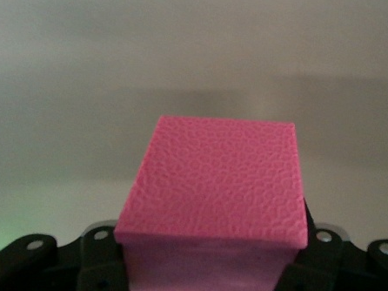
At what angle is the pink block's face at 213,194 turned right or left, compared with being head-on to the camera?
1° left

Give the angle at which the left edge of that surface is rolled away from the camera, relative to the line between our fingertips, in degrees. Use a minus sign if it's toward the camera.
-4

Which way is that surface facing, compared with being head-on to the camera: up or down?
Up

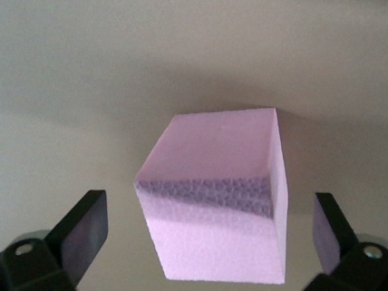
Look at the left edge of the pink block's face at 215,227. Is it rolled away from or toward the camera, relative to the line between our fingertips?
Away

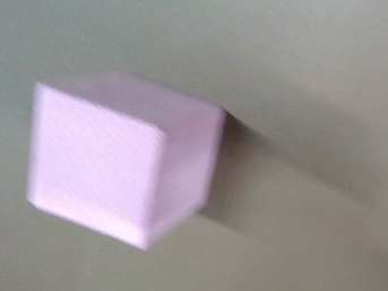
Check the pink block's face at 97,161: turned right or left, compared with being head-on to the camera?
Left

